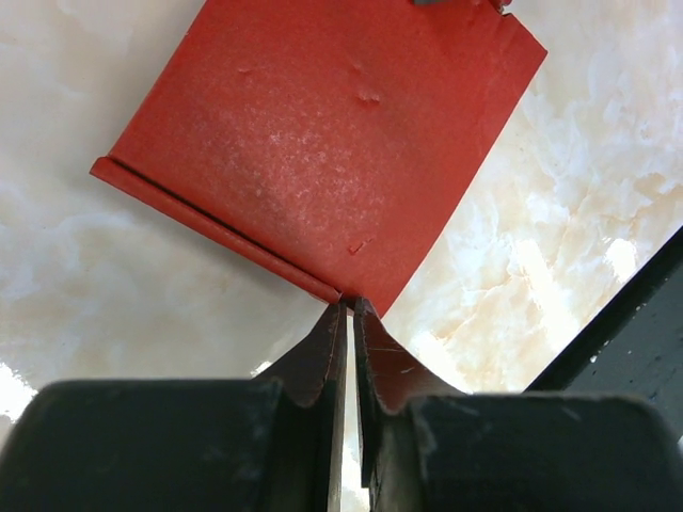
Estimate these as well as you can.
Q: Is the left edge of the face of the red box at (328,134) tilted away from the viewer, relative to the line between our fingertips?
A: no
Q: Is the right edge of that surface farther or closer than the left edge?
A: farther
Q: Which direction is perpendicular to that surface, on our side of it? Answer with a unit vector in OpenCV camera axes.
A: [0.39, 0.15, -0.91]
